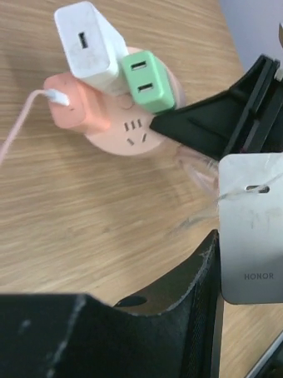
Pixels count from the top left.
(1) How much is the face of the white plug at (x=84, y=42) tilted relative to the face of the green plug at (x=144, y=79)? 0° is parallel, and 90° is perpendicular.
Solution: 2 degrees
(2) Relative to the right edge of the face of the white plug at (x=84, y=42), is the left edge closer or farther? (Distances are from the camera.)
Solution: Farther
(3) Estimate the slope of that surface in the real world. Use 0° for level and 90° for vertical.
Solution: 58 degrees
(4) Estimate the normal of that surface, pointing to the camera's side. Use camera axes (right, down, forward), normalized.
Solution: [-0.34, 0.09, -0.94]
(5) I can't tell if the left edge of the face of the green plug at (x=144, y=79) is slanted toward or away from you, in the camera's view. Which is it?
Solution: Away from me
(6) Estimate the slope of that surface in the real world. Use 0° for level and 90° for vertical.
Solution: 60 degrees
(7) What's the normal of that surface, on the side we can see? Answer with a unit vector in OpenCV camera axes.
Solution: [-0.37, 0.09, -0.93]
